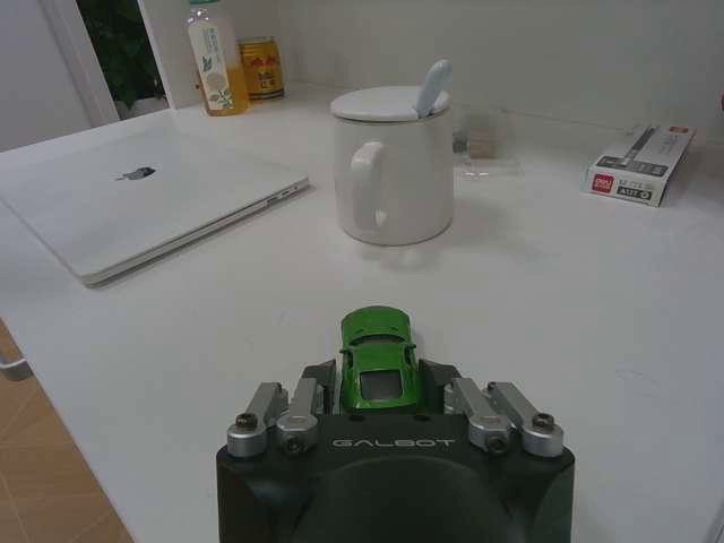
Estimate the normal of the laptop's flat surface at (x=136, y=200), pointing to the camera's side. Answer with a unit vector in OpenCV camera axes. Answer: (-0.09, -0.81, -0.57)
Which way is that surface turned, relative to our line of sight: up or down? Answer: Up
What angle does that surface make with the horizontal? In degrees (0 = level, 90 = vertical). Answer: 1°
